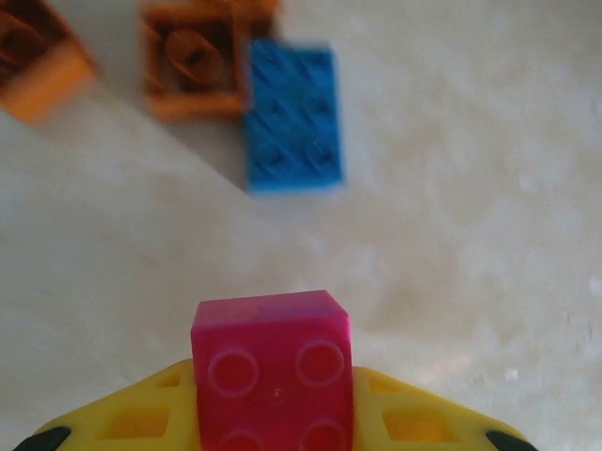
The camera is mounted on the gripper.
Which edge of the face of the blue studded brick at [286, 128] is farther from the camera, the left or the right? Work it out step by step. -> Normal (right, down, forward): x=0.21, y=-0.03, z=-0.98
Result: right
